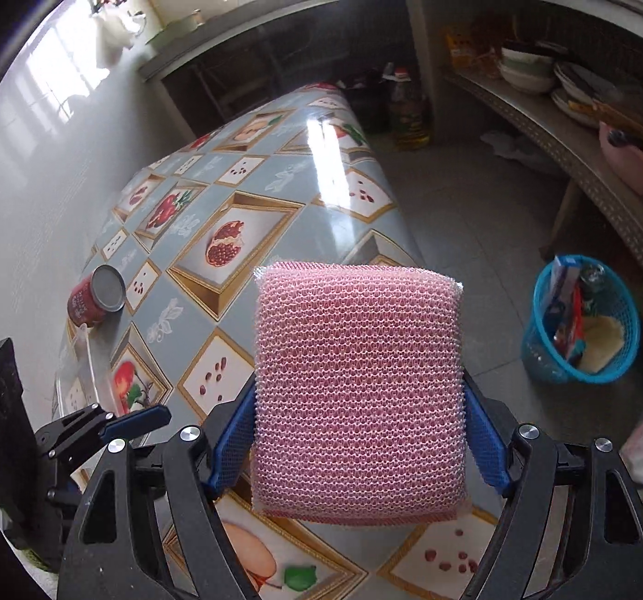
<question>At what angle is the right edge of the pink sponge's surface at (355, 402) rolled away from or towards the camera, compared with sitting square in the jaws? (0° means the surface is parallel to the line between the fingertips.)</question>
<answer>1° towards the camera.</answer>
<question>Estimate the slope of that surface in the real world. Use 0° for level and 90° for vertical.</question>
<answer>15°.</answer>
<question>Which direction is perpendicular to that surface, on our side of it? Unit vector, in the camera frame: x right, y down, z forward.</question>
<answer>x=-0.15, y=-0.33, z=-0.93</answer>
